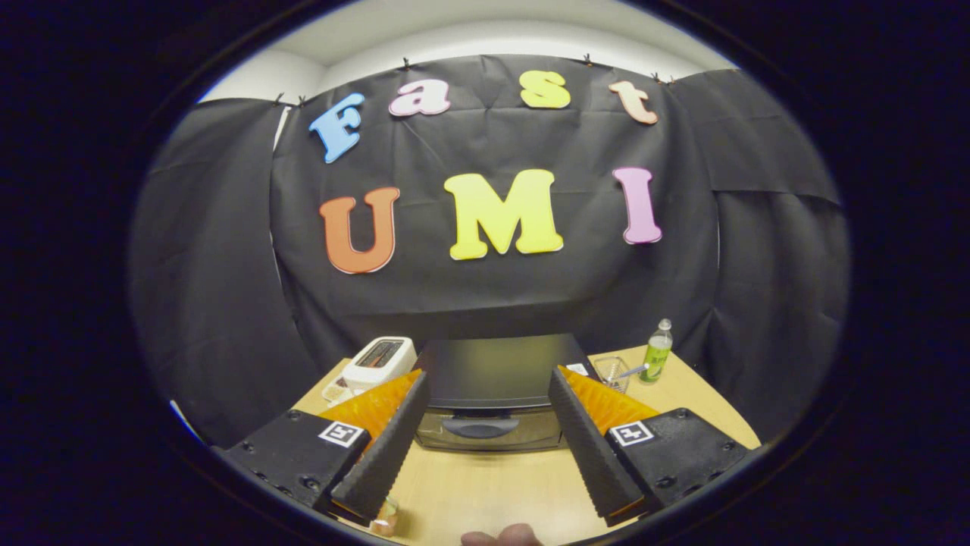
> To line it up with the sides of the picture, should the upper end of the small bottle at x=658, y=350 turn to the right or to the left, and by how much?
turn it to the left by 15°
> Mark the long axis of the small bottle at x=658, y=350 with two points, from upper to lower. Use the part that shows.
x=665, y=318 and x=648, y=382
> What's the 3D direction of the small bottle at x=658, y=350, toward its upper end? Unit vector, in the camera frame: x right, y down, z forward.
x=0.03, y=-1.00, z=-0.06
